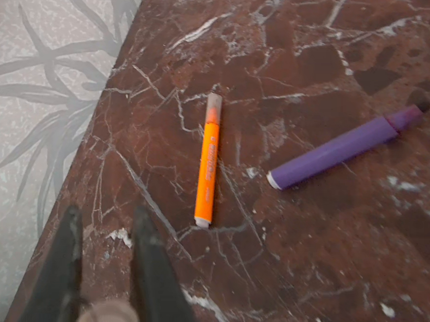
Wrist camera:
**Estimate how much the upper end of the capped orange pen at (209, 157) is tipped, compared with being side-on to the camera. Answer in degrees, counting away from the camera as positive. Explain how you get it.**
Ends: upper (216, 93); lower (202, 227)
Axis, lower to upper (right, down, forward): x=0.15, y=-0.93, z=0.33
Result: 20

